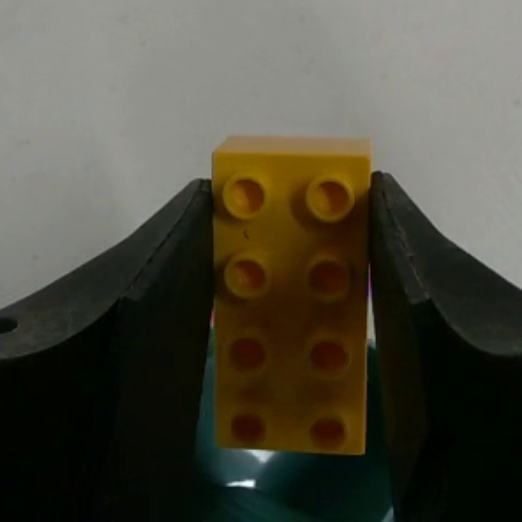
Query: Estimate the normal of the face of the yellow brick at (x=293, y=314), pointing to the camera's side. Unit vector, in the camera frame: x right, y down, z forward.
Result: (-0.10, 0.27, -0.96)
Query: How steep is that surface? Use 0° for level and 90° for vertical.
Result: 33°
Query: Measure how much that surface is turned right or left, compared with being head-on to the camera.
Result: 3° left
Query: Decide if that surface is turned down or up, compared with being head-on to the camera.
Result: Down
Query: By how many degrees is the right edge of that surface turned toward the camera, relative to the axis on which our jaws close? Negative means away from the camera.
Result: 1
